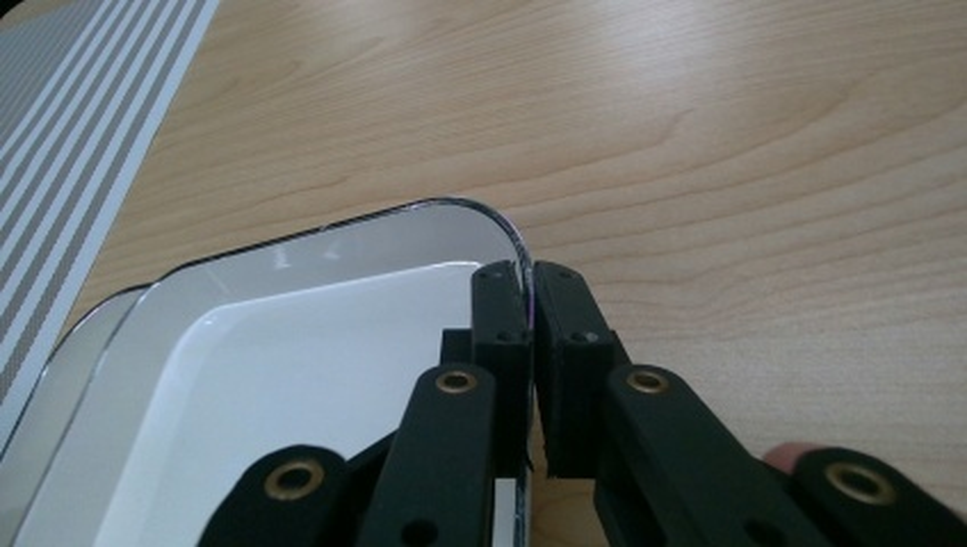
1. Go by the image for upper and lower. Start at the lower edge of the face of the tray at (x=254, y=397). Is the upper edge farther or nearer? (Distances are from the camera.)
farther
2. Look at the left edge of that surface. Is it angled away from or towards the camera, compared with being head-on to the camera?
away
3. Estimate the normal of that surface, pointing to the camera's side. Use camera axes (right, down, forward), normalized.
[-0.30, -0.46, -0.84]
